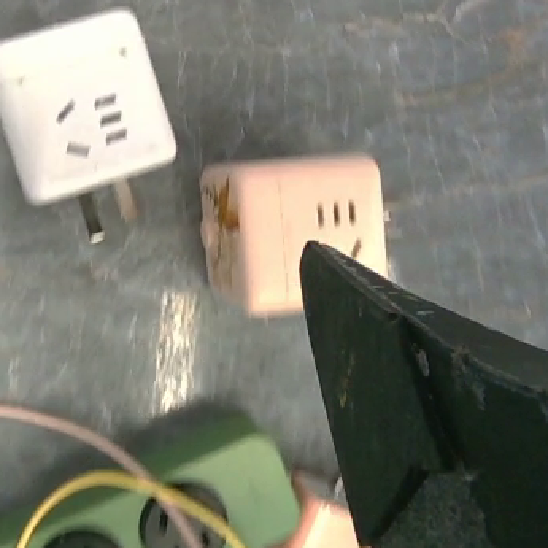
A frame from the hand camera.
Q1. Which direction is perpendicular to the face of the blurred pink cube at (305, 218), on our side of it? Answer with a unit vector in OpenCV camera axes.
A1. (0.37, 0.14, -0.92)

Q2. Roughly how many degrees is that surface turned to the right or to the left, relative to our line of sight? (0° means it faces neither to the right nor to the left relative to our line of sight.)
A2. 24° right

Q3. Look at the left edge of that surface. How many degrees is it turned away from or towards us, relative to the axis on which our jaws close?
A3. 9° towards

